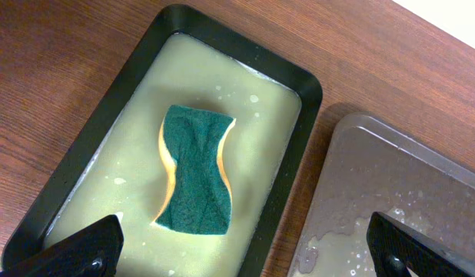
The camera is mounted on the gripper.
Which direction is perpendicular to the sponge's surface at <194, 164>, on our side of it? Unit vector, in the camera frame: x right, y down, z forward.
(0.22, -0.19, -0.96)
